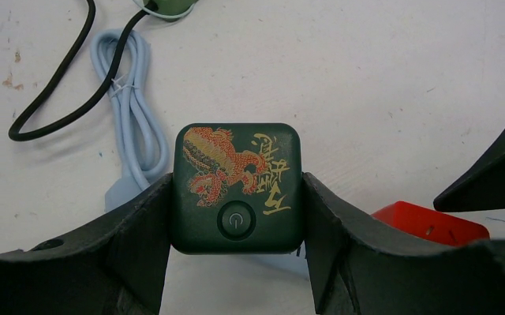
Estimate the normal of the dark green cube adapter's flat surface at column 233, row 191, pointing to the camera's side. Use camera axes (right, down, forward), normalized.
x=0.00, y=-0.22, z=-0.98
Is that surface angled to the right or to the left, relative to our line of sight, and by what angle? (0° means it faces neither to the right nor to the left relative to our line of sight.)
to the left by 3 degrees
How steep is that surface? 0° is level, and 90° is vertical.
11 degrees
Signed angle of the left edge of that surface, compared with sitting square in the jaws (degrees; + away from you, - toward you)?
0
